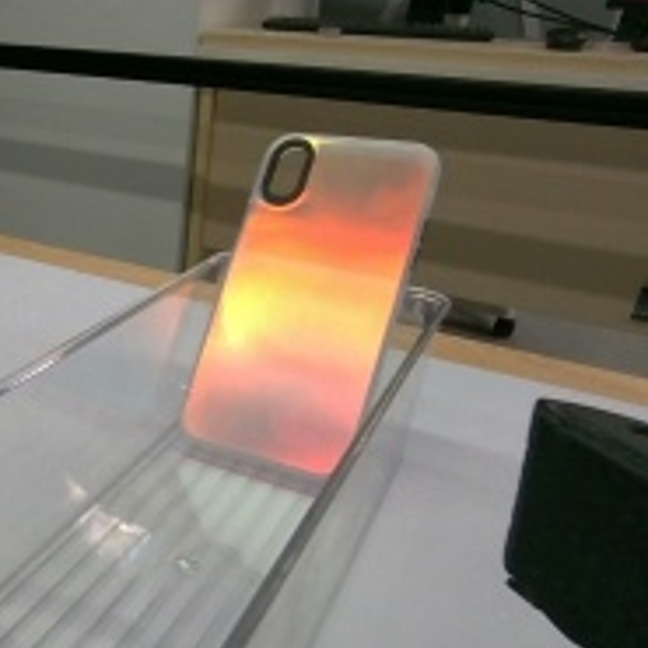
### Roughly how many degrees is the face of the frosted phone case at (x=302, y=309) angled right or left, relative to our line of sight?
8° left

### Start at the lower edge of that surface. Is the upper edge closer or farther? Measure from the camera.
Farther

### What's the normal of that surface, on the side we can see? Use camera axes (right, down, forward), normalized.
x=-0.11, y=-0.27, z=-0.96

